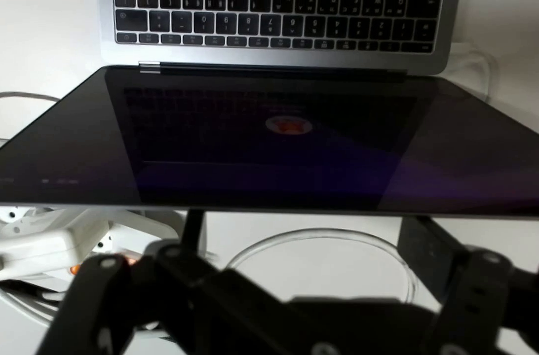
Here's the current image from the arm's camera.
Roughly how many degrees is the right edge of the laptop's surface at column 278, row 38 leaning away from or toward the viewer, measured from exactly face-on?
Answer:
5 degrees away.
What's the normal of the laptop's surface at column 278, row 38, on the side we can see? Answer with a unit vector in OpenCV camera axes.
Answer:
(0.07, 0.24, -0.97)
